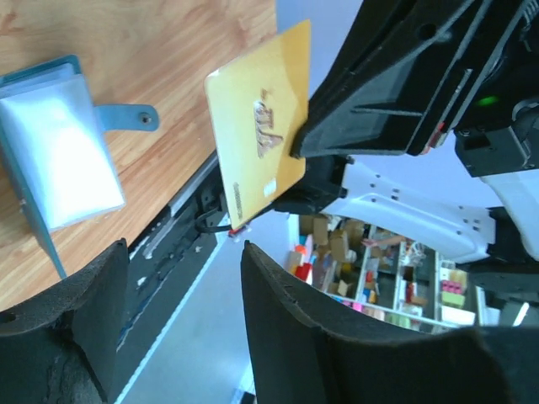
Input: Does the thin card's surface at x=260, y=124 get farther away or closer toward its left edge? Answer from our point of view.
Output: Closer
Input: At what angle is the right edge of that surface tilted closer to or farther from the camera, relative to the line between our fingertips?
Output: 38 degrees farther from the camera
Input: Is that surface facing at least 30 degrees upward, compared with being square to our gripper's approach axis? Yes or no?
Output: No
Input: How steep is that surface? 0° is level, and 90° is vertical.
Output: 26 degrees
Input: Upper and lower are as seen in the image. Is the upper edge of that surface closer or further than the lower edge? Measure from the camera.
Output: Closer
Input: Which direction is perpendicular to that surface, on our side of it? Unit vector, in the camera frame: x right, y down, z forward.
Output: x=0.74, y=0.47, z=-0.48
